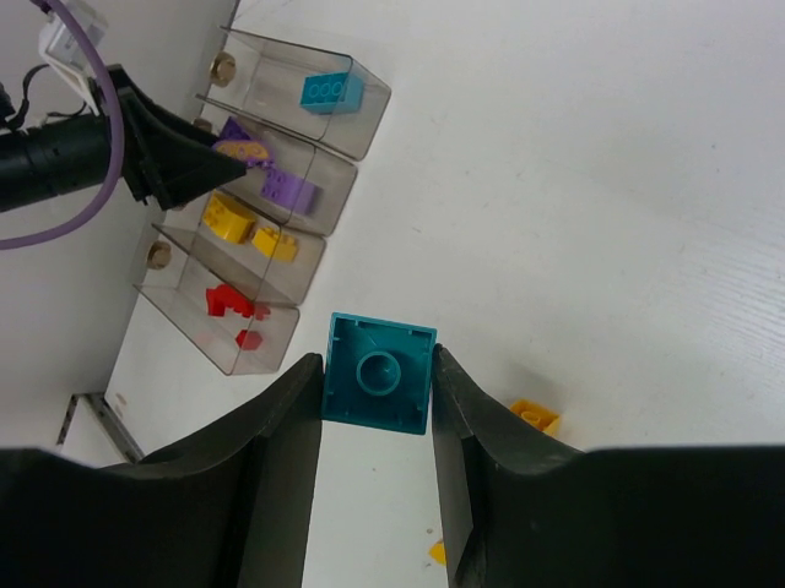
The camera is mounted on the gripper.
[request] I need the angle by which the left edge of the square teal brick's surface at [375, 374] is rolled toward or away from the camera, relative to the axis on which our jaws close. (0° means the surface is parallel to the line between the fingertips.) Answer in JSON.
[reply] {"direction": "none", "degrees": 0}
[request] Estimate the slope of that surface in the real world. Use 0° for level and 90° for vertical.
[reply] 34°.
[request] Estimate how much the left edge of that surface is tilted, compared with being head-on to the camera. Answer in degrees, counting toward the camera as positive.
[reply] -3
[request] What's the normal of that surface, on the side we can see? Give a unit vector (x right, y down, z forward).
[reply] (-0.02, -0.11, -0.99)
